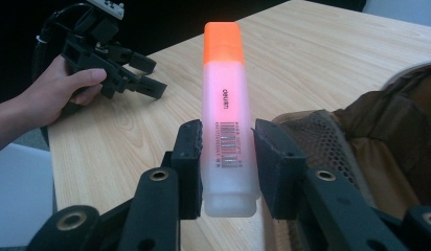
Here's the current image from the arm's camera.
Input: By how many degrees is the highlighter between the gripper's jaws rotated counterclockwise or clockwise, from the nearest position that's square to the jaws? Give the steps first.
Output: Ends: upper x=222, y=21; lower x=231, y=217
Axis, lower to upper (right, down, forward): x=-0.02, y=-0.90, z=0.44
Fingers: x=-0.03, y=-0.31, z=0.95
Result: 0 degrees
